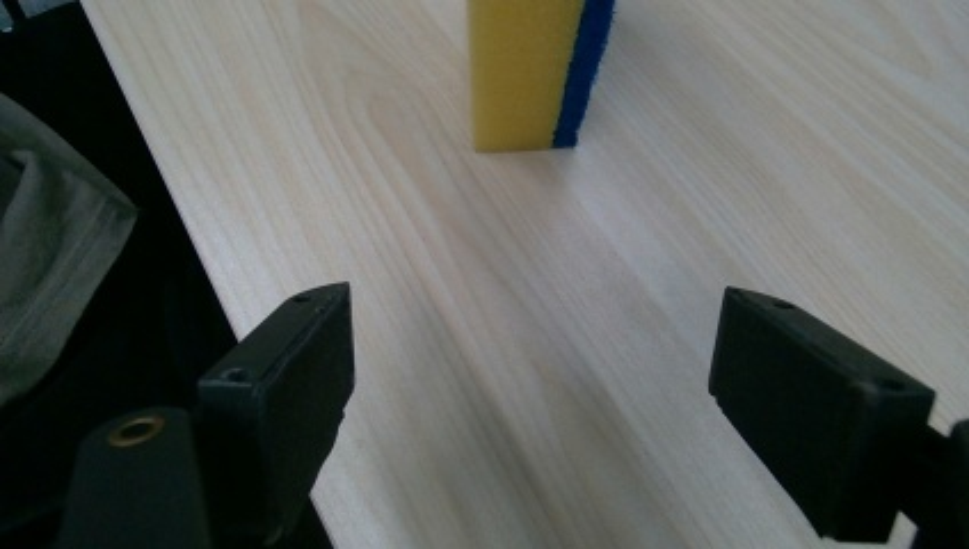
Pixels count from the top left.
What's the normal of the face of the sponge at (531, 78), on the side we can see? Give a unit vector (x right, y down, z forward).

(0.04, 0.94, -0.34)

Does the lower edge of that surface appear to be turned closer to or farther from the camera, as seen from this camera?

Farther.

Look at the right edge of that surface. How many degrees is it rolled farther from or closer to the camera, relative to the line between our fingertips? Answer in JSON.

{"direction": "farther", "degrees": 2}

